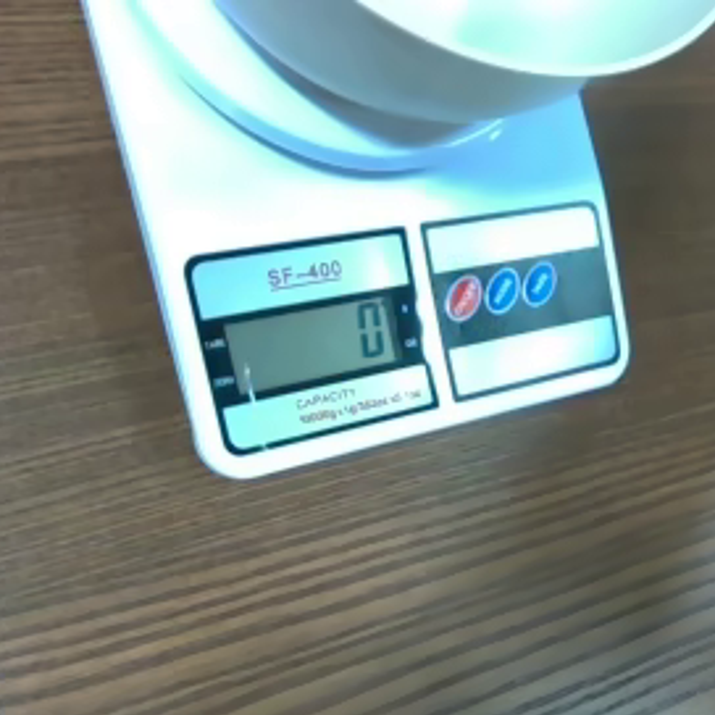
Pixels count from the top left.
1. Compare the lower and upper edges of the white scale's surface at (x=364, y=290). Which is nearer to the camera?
The lower edge
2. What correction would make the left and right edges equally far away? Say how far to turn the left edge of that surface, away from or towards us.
Turn it away from us by 22 degrees
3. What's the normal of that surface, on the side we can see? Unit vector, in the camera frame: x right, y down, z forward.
[0.37, -0.09, -0.93]
